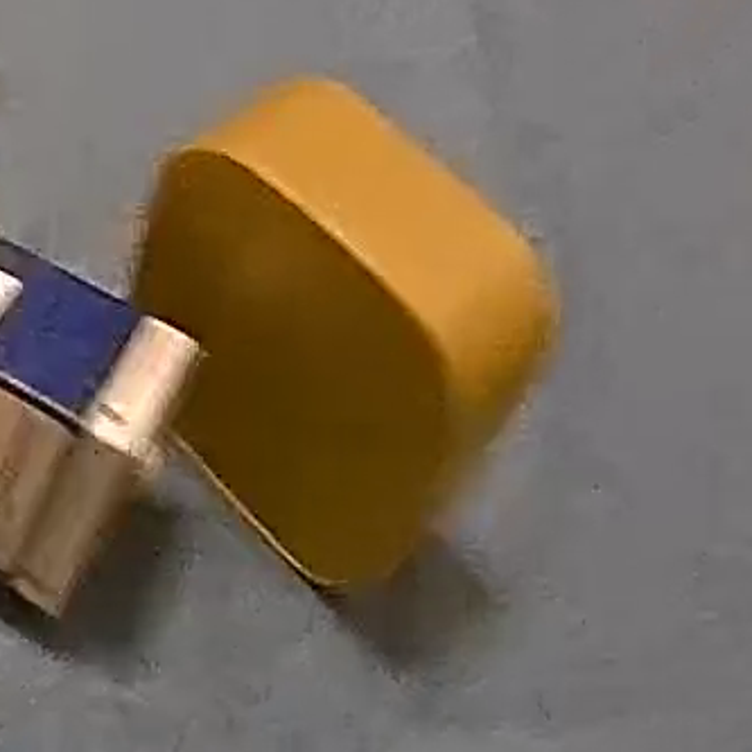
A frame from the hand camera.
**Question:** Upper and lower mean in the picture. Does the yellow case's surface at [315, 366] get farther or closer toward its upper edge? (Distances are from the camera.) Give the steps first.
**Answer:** Normal (right, down, forward): (-0.51, 0.44, -0.74)
Result: Closer.

